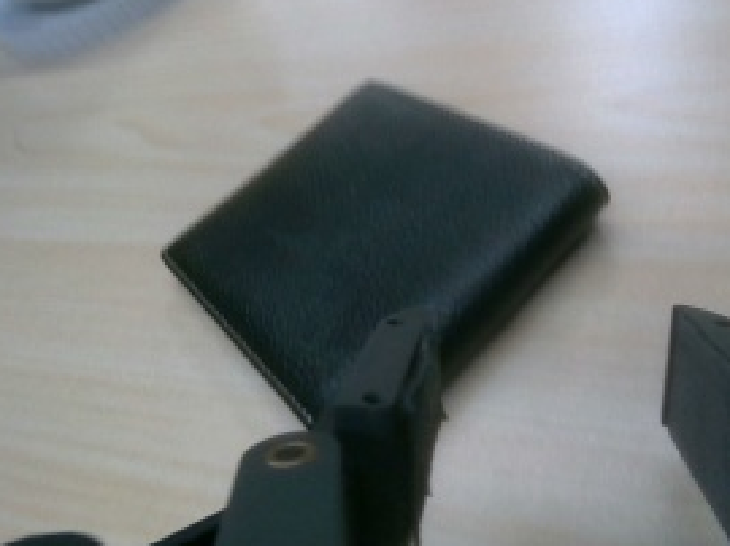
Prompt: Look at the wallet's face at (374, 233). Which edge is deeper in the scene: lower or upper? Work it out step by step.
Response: Normal (right, down, forward): x=-0.43, y=-0.53, z=-0.74
Result: upper

